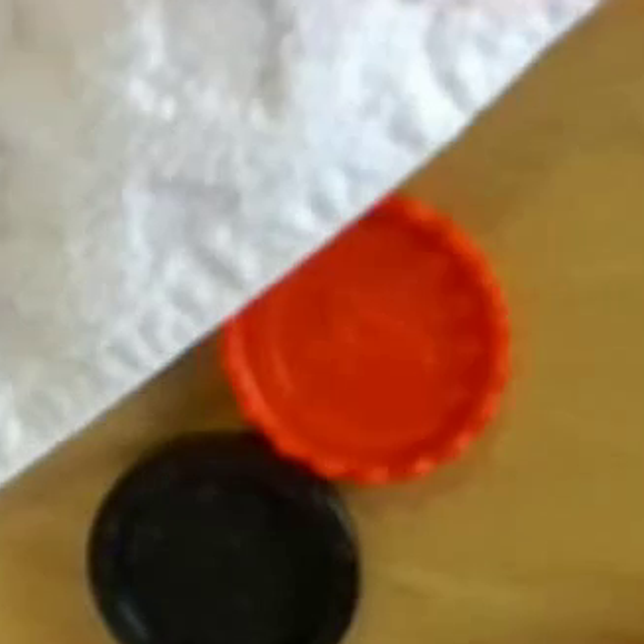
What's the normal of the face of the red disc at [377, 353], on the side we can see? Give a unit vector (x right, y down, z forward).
x=-0.10, y=0.14, z=-0.98
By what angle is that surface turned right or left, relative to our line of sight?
4° left
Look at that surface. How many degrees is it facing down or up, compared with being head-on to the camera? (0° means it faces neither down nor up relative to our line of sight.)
9° down
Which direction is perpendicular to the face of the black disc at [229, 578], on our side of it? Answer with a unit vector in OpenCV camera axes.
x=-0.13, y=0.15, z=-0.98
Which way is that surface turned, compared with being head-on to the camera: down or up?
down
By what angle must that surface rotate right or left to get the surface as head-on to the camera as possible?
turn it 11° right
